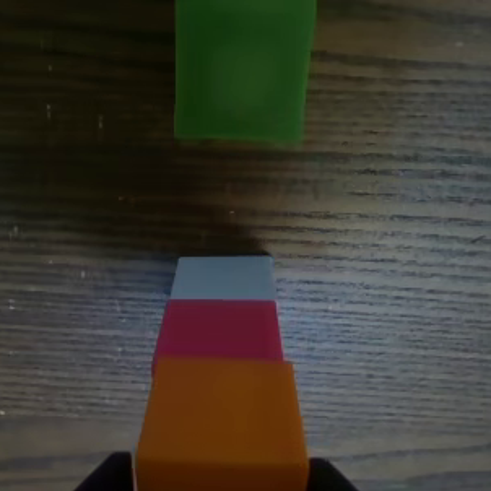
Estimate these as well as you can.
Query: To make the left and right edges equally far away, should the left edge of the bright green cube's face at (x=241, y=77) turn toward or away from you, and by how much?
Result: turn it away from me by 3 degrees
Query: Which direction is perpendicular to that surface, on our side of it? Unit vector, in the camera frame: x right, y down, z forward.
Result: x=0.05, y=0.34, z=-0.94
